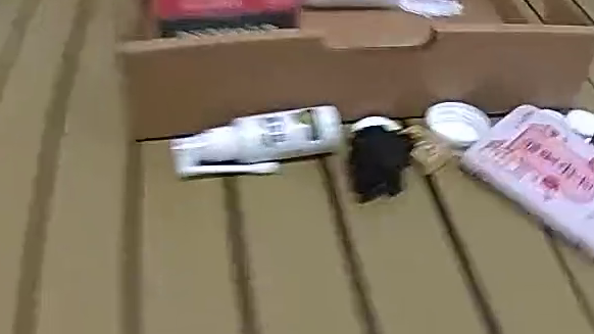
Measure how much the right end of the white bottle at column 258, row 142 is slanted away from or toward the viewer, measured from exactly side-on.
Away from the viewer by 4°

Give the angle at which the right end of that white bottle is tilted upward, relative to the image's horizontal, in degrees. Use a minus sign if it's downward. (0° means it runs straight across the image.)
13

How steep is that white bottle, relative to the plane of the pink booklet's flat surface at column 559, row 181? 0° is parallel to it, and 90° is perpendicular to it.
3°

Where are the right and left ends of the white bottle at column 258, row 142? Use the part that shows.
column 342, row 123 and column 174, row 163

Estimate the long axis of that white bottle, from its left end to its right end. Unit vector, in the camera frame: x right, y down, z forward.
[0.97, -0.23, 0.11]

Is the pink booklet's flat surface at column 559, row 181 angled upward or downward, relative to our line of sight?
Upward

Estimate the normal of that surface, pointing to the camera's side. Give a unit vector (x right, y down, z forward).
[0.00, -0.65, -0.76]

